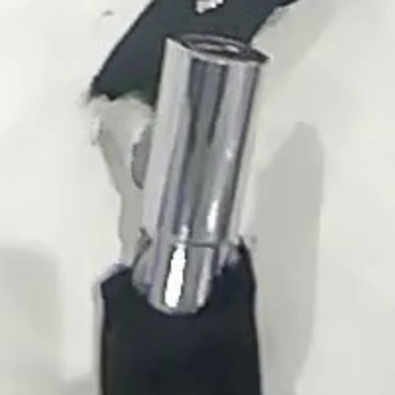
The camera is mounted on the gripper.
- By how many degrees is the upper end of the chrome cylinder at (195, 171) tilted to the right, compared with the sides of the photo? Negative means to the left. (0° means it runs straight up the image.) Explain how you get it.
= Ends: upper (218, 36); lower (170, 313)
Result: 10
